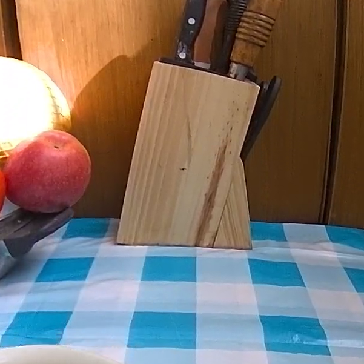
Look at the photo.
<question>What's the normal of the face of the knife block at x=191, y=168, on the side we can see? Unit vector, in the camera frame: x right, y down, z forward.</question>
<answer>(-0.05, 0.27, -0.96)</answer>
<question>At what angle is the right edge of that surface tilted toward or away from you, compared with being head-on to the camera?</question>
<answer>Toward by 2 deg.</answer>
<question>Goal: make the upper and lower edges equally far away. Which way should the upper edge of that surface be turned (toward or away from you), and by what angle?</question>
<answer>Turn it away from me by 14 deg.</answer>
